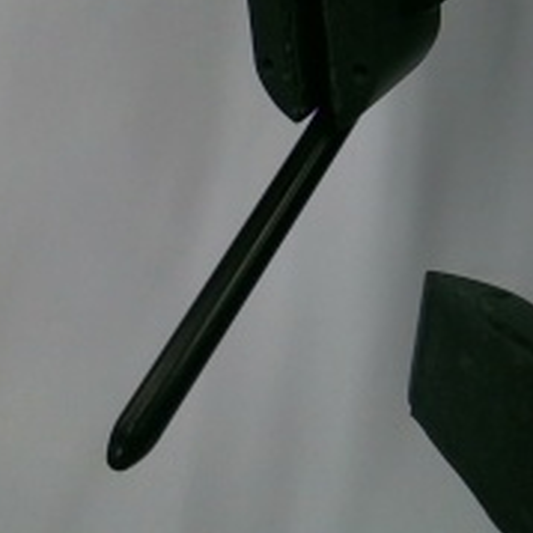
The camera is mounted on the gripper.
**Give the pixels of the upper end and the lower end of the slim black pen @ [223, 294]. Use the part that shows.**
[335, 113] and [114, 468]

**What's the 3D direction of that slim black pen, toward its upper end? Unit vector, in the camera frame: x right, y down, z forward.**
[0.48, -0.80, 0.36]

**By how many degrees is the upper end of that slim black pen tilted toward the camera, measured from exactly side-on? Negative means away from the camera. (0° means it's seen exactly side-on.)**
-19

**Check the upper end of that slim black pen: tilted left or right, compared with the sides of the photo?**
Right.

